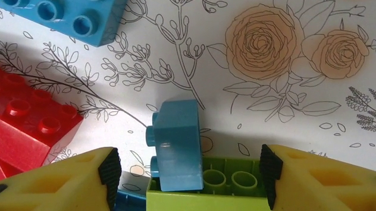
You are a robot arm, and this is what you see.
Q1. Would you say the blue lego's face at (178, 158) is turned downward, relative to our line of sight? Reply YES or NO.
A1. YES

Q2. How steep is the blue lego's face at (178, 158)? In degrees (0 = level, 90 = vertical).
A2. 1 degree

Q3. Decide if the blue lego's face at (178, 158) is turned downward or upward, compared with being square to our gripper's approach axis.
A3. upward

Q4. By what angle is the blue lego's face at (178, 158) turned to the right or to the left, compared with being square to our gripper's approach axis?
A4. 3 degrees to the left

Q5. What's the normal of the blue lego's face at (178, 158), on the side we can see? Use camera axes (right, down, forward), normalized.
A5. (-0.05, 0.36, -0.93)

